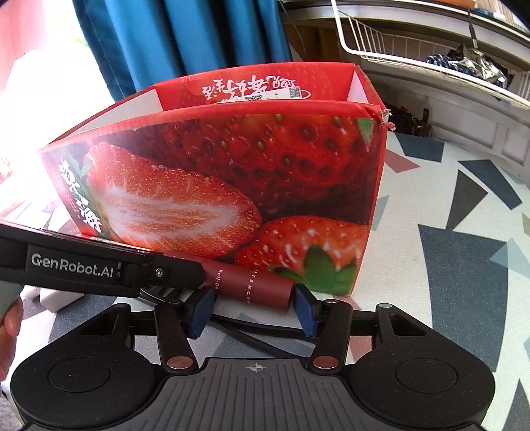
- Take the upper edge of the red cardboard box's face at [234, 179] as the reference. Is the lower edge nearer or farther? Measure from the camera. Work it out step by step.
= Normal (right, down, forward): x=-0.30, y=0.63, z=-0.72
Result: farther
